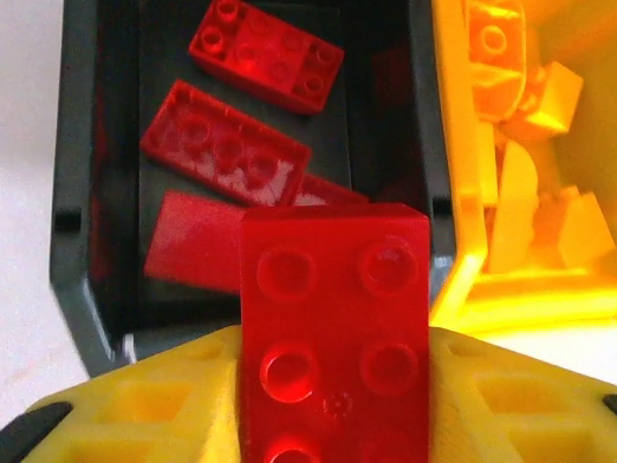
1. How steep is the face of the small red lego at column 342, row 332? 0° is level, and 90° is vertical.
16 degrees.
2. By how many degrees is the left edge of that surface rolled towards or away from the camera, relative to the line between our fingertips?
3 degrees towards.
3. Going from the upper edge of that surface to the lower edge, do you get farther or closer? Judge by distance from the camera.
Farther.
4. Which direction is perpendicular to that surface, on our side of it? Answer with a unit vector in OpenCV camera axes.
x=-0.01, y=0.15, z=-0.99
